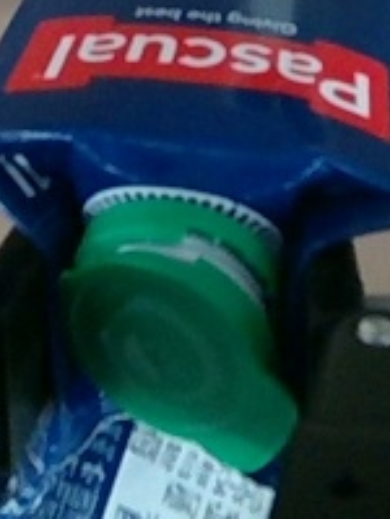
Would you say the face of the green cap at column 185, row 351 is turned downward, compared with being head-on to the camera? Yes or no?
yes
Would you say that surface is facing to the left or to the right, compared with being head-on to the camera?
left
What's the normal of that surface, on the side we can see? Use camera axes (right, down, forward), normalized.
x=-0.35, y=0.58, z=-0.74
